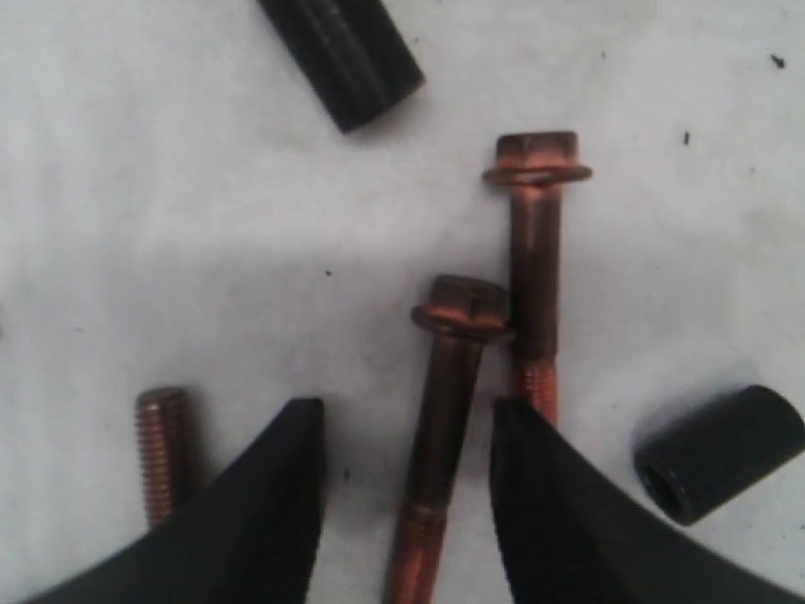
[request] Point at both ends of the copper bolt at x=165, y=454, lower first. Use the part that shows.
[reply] x=167, y=525 and x=162, y=388
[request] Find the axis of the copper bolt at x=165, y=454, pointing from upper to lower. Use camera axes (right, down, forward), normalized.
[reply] x=0.05, y=1.00, z=0.03
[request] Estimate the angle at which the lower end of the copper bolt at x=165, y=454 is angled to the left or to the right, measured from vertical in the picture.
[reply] 2° to the right
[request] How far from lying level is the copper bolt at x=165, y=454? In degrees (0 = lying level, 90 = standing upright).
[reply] 8°
